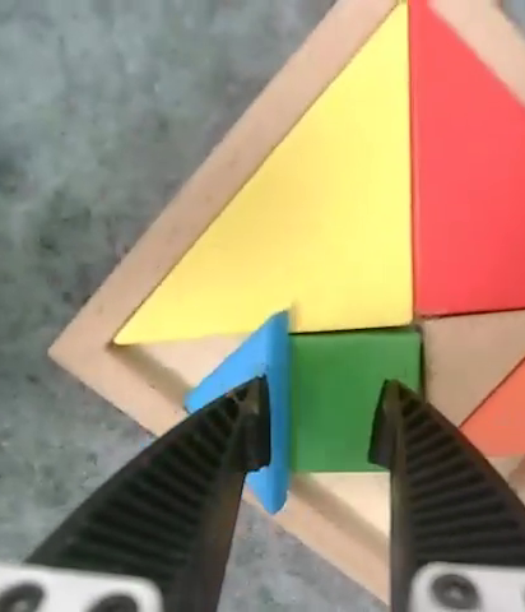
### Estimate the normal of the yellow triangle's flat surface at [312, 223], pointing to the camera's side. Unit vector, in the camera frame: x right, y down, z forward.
[-0.03, 0.21, -0.98]

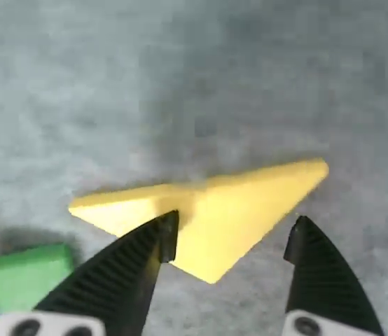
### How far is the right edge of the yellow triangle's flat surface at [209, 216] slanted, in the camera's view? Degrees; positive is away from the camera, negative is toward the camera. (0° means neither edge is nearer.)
-2

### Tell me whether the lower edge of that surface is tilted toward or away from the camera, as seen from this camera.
away from the camera

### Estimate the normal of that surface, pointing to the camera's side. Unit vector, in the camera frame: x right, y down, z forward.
[-0.07, 0.51, -0.86]

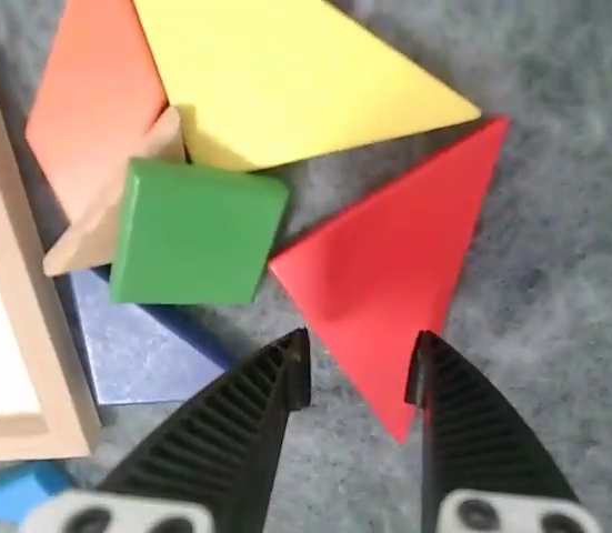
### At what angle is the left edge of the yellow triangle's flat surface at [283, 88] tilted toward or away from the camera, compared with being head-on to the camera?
7 degrees away from the camera

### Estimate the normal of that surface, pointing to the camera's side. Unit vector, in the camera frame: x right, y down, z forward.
[-0.07, 0.41, -0.91]

